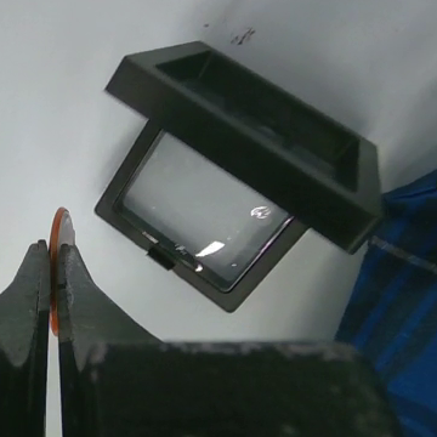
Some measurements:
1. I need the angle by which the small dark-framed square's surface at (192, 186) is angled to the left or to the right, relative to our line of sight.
18 deg to the left
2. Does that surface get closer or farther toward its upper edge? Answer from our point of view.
Closer
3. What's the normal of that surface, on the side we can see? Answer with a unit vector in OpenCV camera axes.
(-0.25, 0.37, -0.90)
